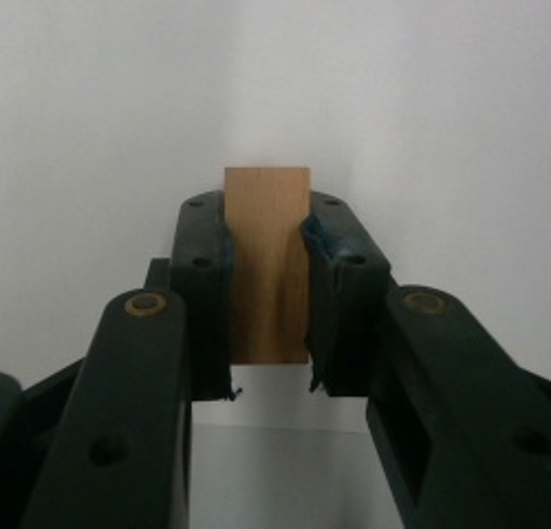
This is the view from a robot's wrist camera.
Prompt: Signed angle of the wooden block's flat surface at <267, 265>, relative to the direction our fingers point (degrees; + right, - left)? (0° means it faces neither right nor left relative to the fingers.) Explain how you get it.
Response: Normal (right, down, forward): x=0.13, y=0.17, z=-0.98
Fingers: x=-0.08, y=-0.30, z=0.95
Result: 3

